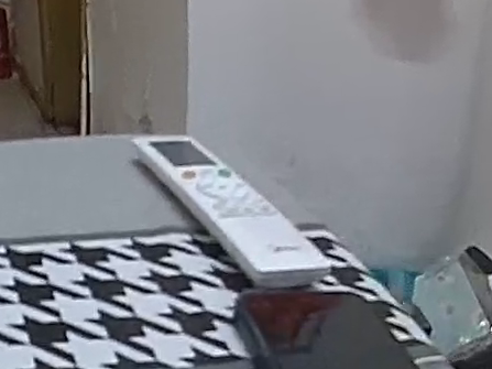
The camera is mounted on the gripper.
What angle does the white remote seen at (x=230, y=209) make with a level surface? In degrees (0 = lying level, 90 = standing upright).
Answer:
0°
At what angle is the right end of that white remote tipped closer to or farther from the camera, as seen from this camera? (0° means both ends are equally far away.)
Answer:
53° closer
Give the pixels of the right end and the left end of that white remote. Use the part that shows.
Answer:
(x=313, y=293) and (x=141, y=130)
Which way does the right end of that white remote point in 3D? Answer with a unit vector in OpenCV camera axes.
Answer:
(0.49, 0.39, -0.78)
